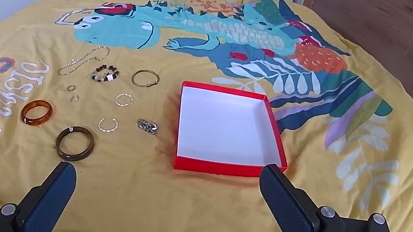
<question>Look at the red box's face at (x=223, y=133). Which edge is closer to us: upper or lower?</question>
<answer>lower</answer>
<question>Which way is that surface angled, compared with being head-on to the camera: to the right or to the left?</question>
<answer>right</answer>
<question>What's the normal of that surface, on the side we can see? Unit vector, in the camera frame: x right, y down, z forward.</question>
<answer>x=0.22, y=-0.69, z=-0.69</answer>
